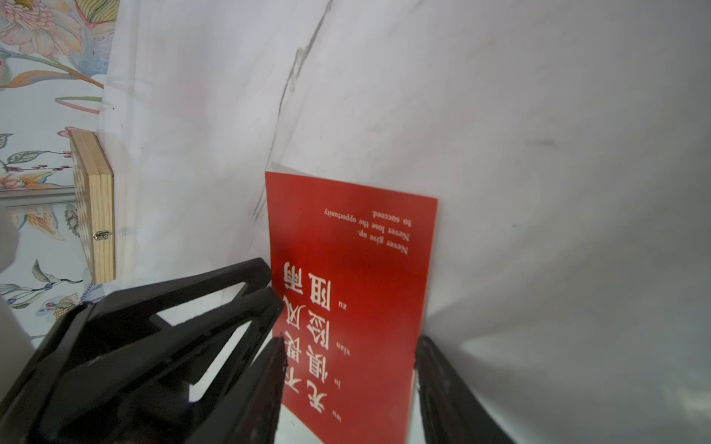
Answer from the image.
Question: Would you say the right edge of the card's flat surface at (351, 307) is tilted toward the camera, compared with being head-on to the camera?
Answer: Yes.

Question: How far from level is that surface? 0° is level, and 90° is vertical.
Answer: 1 deg.

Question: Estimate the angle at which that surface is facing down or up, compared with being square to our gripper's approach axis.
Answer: 16 deg up.

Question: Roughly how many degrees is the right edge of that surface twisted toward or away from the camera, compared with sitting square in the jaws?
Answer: 36 deg toward.

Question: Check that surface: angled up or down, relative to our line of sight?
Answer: Down.

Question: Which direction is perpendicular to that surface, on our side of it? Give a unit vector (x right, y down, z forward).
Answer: [-0.57, 0.16, -0.81]

